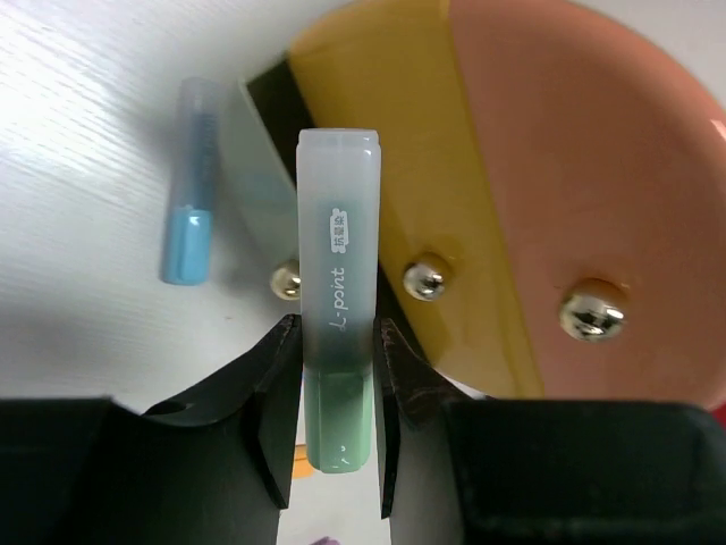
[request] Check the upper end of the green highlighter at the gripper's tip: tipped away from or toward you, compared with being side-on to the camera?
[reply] toward
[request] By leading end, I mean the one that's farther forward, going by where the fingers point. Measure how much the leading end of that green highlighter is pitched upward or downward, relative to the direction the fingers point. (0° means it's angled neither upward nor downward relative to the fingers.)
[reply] up by 63°
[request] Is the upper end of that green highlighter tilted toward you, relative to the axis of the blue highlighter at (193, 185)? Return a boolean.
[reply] true
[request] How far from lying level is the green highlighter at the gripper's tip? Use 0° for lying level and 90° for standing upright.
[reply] 8°
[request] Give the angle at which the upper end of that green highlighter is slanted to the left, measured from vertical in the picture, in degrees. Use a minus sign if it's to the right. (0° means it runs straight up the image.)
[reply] 0
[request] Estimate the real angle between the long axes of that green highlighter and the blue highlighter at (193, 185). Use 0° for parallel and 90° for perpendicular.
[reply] 21°
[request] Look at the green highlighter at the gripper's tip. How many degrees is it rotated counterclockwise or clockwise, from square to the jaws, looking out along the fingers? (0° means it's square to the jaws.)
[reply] CW by 1°
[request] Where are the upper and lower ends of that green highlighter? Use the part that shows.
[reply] (342, 129) and (339, 472)
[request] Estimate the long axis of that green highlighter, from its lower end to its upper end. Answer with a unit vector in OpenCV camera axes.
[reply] x=0.03, y=-0.92, z=-0.39
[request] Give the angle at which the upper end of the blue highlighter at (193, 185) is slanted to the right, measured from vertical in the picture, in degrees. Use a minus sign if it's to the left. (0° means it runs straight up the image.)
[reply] 5
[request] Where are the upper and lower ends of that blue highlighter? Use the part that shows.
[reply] (203, 79) and (184, 285)
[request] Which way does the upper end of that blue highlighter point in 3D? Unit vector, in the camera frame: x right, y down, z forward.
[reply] x=0.10, y=-0.99, z=-0.04
